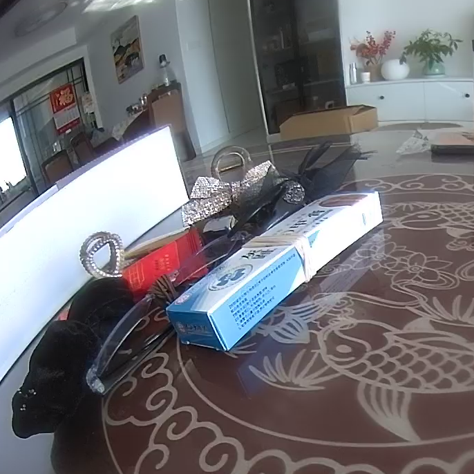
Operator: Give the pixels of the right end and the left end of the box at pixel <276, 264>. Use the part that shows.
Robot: <377, 195> and <183, 344>
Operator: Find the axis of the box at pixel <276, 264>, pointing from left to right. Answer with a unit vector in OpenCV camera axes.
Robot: x=0.71, y=-0.45, z=0.54
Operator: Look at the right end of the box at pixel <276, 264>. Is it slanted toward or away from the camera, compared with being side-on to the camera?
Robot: Away
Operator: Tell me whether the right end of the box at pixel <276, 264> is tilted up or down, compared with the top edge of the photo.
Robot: Up
